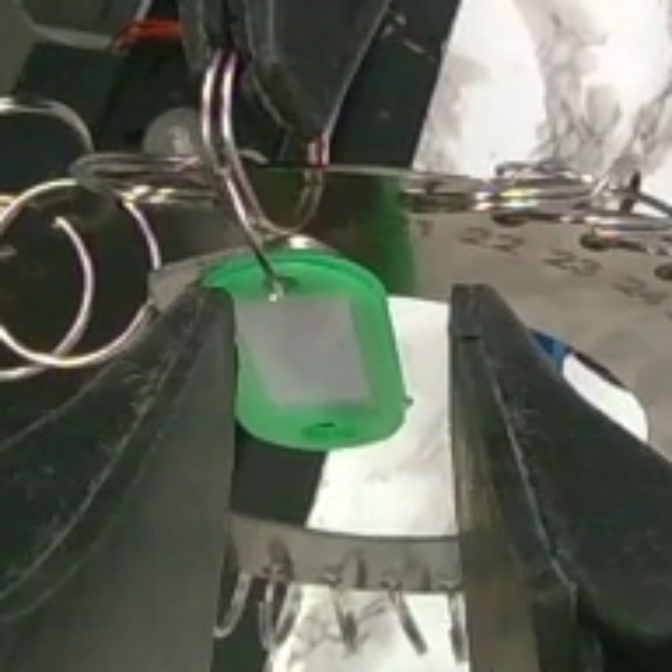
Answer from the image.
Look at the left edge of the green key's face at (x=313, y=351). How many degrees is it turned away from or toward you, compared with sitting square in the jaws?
0 deg.
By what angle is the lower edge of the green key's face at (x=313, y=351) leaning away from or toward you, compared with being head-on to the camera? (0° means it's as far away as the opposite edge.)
48 deg away from me.
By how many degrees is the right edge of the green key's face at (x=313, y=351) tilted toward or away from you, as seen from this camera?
3 deg toward me.
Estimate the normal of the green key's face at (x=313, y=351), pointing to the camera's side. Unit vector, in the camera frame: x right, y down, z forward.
x=-0.02, y=0.73, z=-0.68
